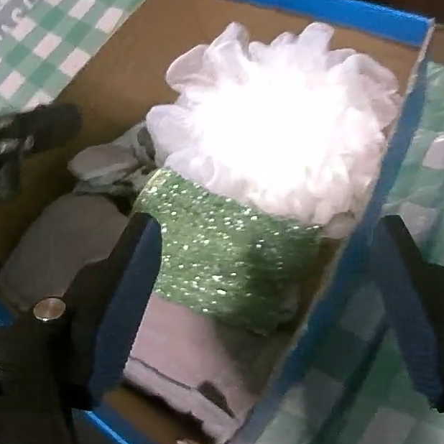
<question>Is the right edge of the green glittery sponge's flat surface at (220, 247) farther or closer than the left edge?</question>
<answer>Farther.</answer>
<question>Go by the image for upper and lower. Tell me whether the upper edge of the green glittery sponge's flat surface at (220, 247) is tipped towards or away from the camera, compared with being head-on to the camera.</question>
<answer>Towards the camera.</answer>
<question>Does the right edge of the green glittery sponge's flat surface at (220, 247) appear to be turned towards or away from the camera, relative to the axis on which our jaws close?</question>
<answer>Away from the camera.</answer>
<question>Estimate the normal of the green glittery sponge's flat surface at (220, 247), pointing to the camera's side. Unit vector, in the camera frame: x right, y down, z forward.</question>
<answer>[0.13, 0.39, -0.91]</answer>
